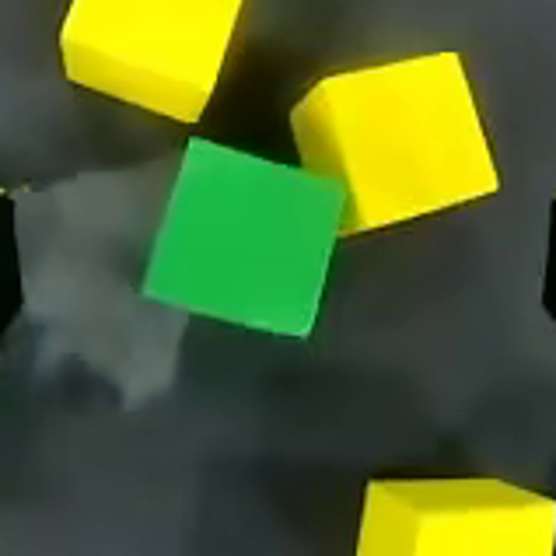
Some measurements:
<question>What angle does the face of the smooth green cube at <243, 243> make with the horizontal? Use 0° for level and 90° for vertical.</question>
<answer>2°</answer>
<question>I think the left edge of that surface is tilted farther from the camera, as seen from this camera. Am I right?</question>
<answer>no</answer>
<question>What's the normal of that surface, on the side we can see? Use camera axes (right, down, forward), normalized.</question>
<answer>x=0.19, y=0.01, z=-0.98</answer>
